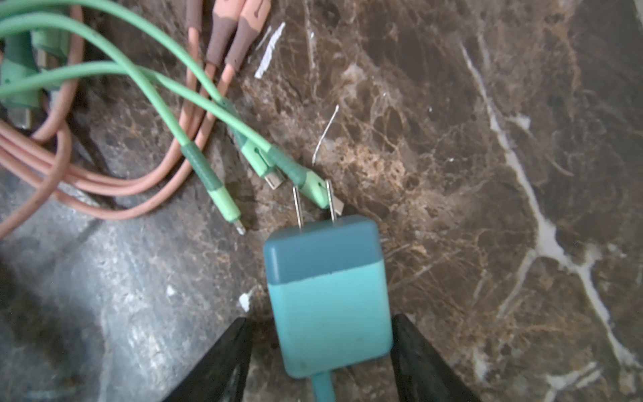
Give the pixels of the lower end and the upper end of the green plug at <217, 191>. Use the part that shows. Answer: <244, 234> and <186, 143>
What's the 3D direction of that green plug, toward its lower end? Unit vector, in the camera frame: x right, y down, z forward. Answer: (0.48, 0.84, 0.24)
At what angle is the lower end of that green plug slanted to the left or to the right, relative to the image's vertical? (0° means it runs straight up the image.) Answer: 33° to the right
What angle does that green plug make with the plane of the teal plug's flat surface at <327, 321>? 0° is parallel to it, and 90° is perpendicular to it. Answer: 8°
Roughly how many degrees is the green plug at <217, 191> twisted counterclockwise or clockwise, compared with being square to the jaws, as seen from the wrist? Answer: 29° counterclockwise
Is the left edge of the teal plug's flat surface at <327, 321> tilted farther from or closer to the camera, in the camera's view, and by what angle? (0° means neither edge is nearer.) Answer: 6° closer to the camera
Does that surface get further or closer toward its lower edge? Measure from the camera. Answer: further
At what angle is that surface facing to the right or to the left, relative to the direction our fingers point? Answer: 3° to the right
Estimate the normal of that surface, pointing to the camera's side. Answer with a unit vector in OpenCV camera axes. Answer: (0.07, 0.09, -0.99)
